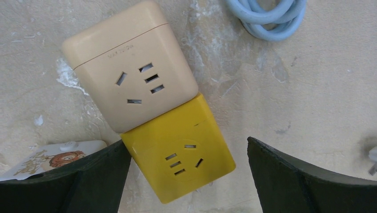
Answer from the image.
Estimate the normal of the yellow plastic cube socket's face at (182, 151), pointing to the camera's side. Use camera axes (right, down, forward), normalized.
[0.09, 0.25, -0.96]
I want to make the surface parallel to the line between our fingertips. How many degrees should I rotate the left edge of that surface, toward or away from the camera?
turn it away from the camera by 6 degrees
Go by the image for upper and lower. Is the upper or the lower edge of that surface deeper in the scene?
lower
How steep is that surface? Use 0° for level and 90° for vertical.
2 degrees
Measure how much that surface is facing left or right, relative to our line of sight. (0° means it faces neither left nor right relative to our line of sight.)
right by 4 degrees
